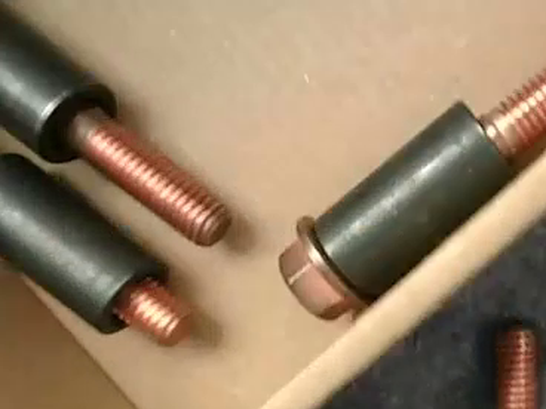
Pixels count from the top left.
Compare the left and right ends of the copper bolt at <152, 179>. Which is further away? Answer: the left end
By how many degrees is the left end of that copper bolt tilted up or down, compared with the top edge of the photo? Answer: 38° up
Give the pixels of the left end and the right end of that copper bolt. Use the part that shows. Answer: <73, 118> and <223, 234>
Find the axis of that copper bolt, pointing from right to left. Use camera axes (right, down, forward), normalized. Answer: (-0.76, -0.60, 0.25)
